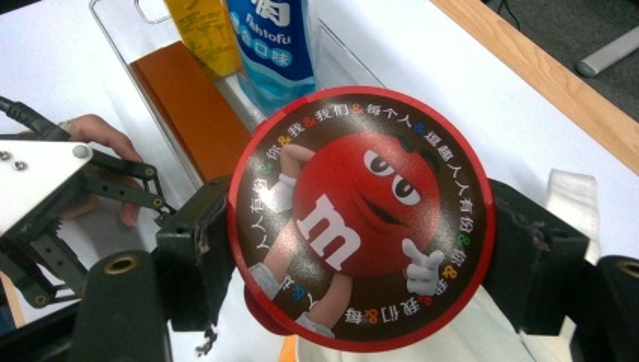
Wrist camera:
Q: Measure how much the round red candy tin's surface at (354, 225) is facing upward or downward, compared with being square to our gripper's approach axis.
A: 28° up
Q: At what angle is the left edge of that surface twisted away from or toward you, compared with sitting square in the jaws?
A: 2° away
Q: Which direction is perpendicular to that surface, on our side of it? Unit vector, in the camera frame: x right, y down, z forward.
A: [-0.03, -0.17, -0.99]
